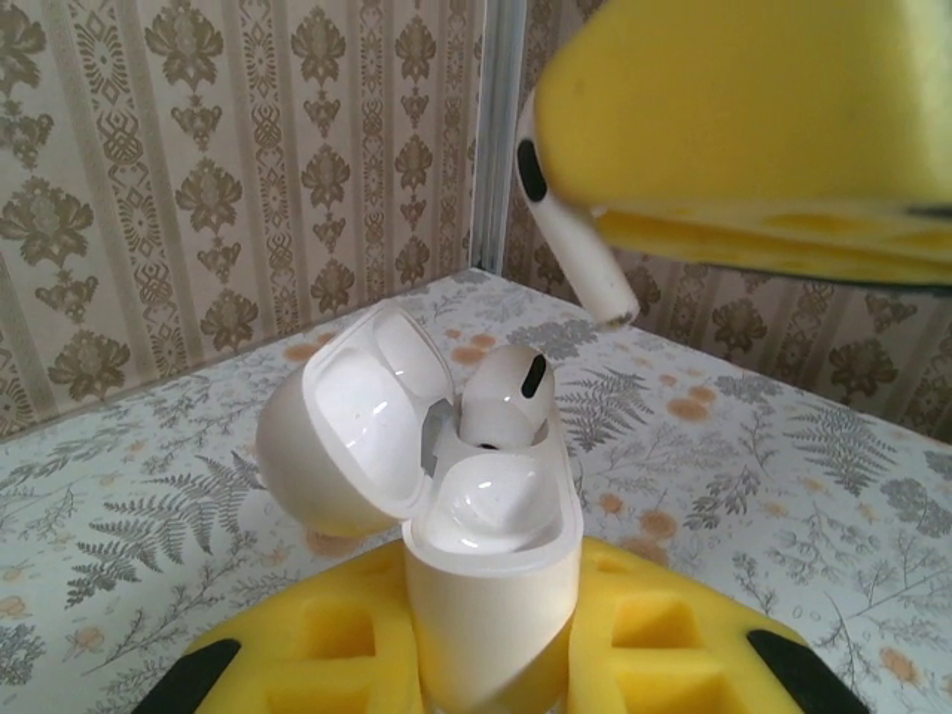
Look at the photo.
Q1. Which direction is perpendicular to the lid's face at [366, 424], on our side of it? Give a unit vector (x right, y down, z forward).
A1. x=0.81, y=-0.54, z=-0.23

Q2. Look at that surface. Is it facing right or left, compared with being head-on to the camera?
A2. right

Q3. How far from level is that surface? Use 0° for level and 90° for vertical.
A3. 51°

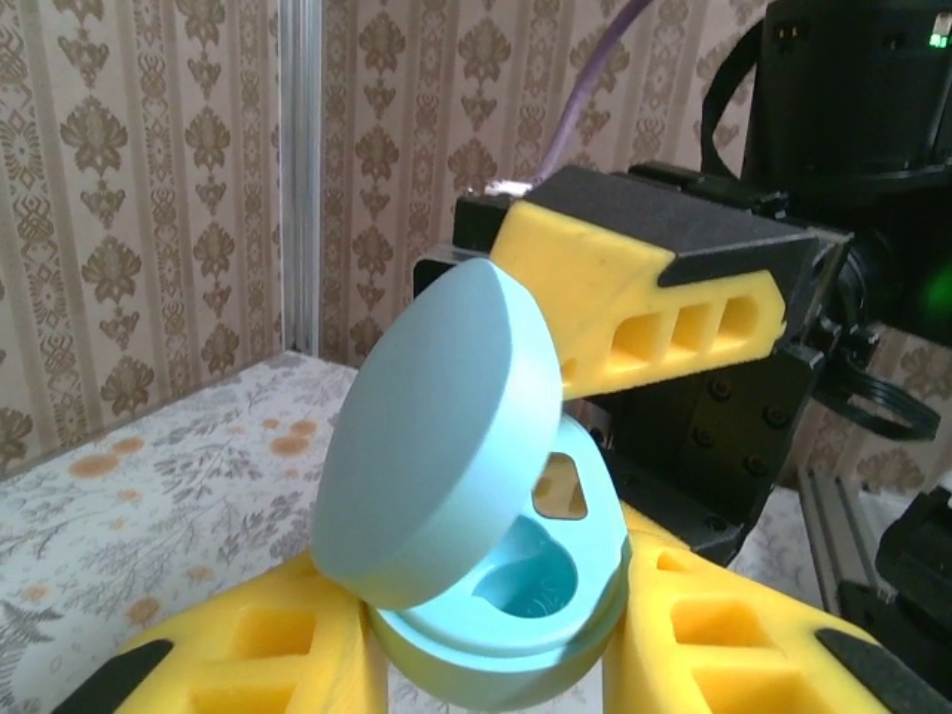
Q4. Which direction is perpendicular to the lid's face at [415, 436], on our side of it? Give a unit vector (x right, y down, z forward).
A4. x=-0.73, y=-0.50, z=-0.46

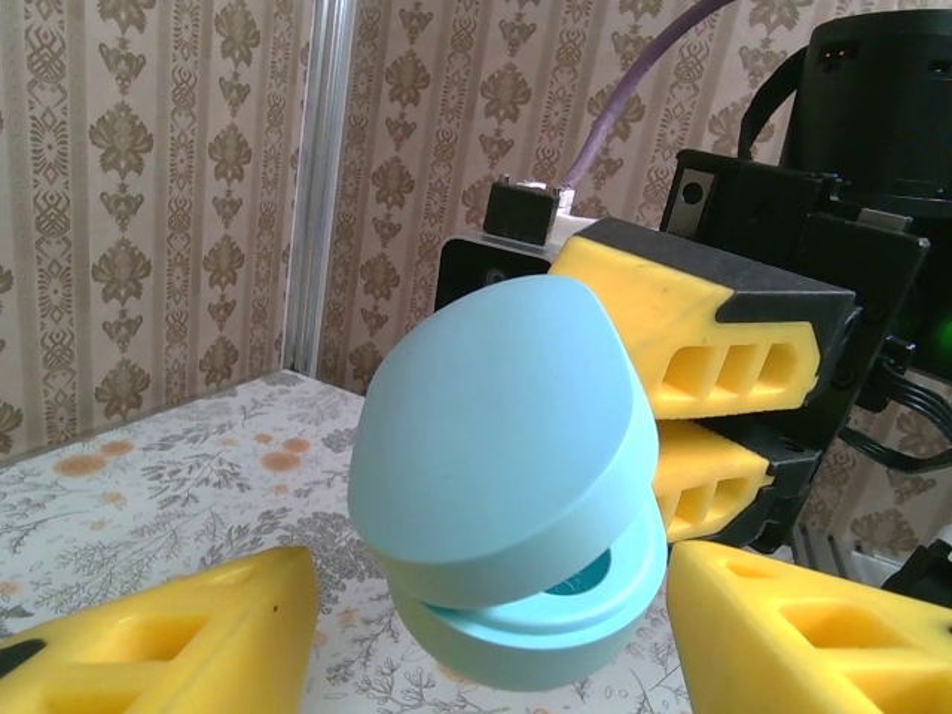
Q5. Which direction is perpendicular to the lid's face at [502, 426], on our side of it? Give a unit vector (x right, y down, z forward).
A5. x=-0.41, y=-0.59, z=-0.69

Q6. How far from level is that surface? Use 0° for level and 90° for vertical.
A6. 47°

